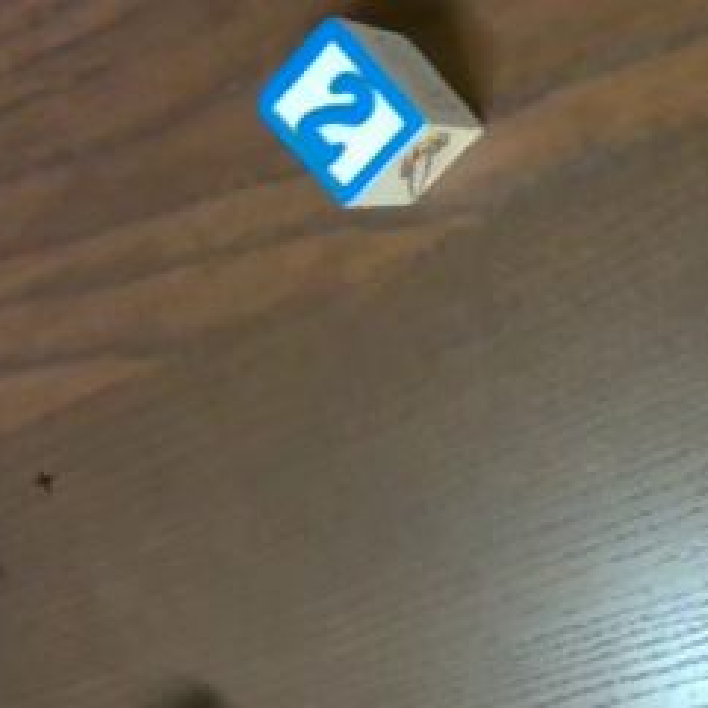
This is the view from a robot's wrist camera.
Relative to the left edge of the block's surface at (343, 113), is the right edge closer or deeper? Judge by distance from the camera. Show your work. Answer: Normal (right, down, forward): [-0.52, 0.21, -0.83]
Result: Closer.
